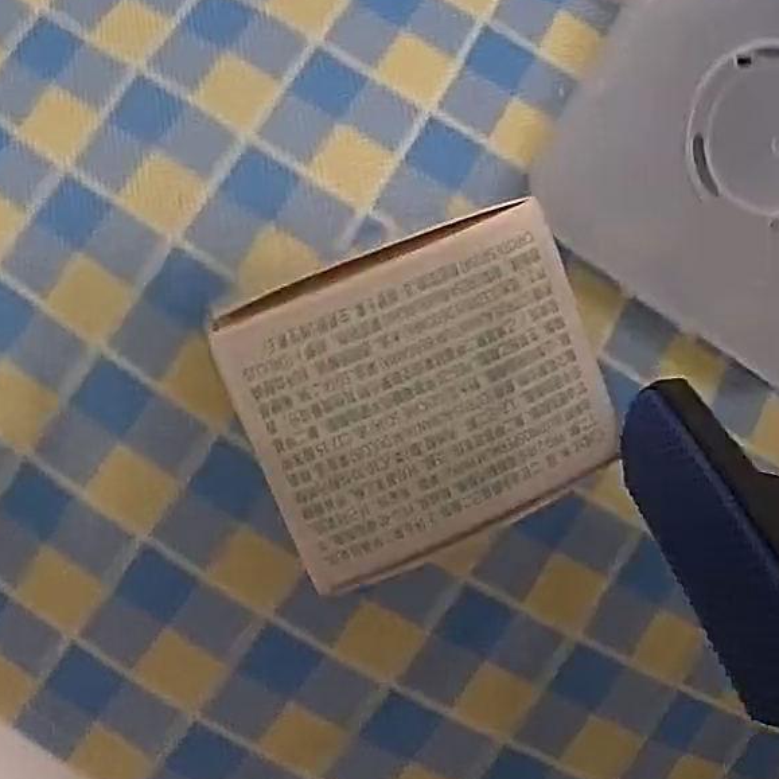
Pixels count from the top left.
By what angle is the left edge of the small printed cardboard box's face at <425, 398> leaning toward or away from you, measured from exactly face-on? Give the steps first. Normal (right, down, forward): x=0.19, y=0.06, z=-0.98
Result: 13° toward me.
